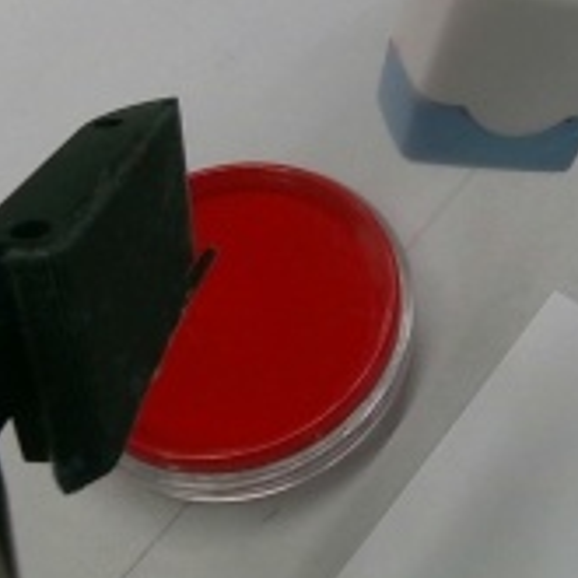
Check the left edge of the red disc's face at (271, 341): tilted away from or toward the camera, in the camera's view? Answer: Away
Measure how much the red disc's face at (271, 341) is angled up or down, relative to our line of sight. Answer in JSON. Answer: {"direction": "up", "degrees": 29}
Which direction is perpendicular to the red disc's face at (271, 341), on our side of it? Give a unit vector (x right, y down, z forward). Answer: x=-0.16, y=-0.54, z=-0.83
